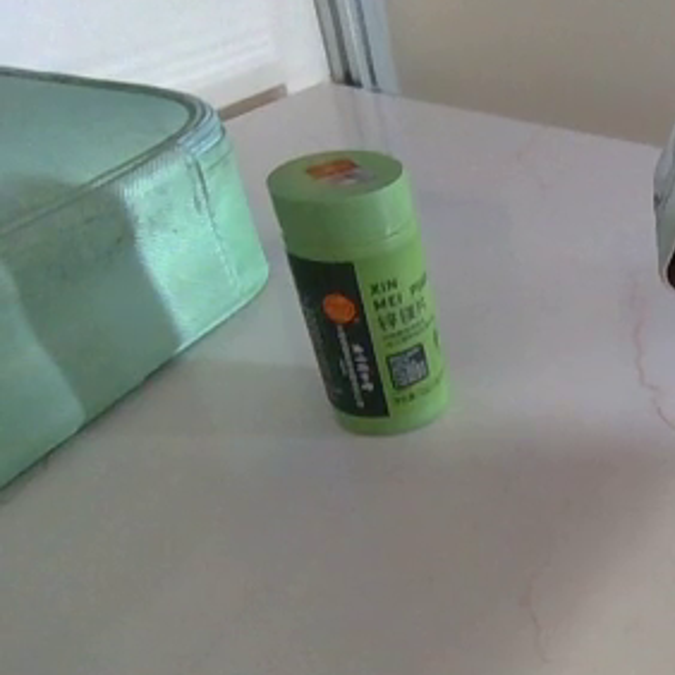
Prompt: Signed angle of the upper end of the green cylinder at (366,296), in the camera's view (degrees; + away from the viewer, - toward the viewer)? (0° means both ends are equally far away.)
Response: -26

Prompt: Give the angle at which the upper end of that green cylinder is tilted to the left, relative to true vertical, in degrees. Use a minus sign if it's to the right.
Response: 0

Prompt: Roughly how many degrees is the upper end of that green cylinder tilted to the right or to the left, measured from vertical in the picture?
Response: Left by 13 degrees

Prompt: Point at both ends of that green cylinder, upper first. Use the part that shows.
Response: (332,151) and (398,432)

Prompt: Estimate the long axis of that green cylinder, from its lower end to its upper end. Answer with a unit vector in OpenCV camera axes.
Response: [-0.19, -0.87, -0.46]

